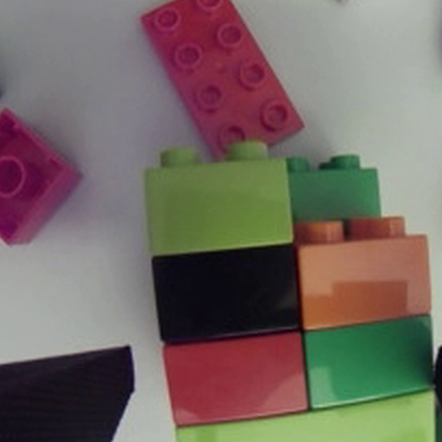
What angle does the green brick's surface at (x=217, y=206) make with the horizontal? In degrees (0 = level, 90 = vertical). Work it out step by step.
Normal (right, down, forward): (0.04, -0.04, -1.00)
Up: (0.03, -0.02, -1.00)
Result: 1 degree

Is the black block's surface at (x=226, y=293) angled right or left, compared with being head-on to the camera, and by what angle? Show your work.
Normal (right, down, forward): (0.03, -0.06, -1.00)
Result: 3 degrees right

